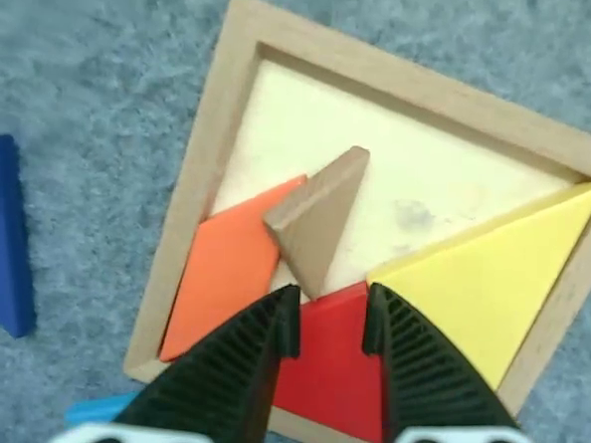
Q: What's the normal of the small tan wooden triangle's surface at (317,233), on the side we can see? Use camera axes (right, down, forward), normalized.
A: [0.46, 0.43, -0.77]
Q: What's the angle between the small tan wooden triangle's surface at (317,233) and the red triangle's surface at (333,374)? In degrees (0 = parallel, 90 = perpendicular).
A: 40 deg
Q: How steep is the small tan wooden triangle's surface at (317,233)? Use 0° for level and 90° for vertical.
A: 39 deg
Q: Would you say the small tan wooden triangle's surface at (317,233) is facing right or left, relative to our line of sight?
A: right
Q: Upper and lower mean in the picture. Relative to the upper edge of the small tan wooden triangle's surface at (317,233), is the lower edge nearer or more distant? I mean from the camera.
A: more distant
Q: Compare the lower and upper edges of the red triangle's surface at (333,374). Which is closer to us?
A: upper
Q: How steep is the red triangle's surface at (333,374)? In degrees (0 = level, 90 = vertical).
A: 2 deg
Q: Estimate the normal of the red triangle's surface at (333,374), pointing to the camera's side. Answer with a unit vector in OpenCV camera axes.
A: [-0.18, 0.26, -0.95]
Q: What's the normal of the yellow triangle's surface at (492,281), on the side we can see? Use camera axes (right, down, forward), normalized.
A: [-0.15, 0.25, -0.96]
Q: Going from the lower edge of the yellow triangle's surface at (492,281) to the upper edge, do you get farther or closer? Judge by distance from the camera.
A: closer
